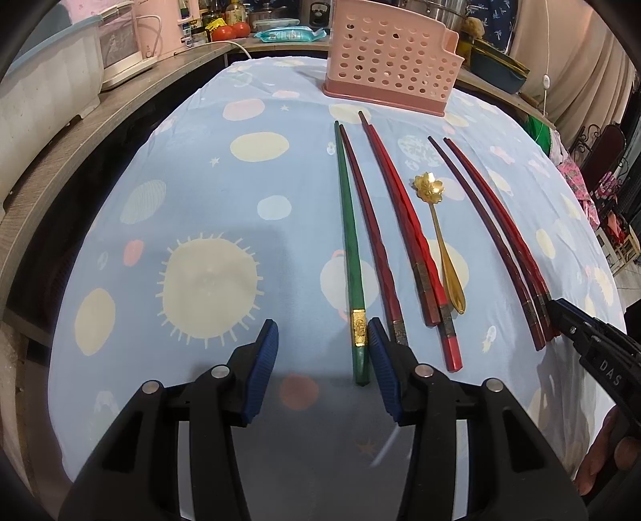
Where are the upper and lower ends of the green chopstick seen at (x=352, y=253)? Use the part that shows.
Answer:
(x=336, y=120) and (x=362, y=385)
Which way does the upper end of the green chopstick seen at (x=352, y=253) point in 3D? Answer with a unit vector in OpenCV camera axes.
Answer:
(-0.02, -0.86, 0.50)
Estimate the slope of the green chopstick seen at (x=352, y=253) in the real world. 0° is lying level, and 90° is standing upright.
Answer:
0°
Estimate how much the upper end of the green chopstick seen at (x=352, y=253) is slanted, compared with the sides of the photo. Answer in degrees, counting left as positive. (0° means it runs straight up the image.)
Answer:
6
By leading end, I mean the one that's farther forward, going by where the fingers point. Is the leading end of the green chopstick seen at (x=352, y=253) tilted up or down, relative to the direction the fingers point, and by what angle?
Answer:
Up by 44°
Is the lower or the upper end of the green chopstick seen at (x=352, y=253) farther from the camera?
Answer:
Upper
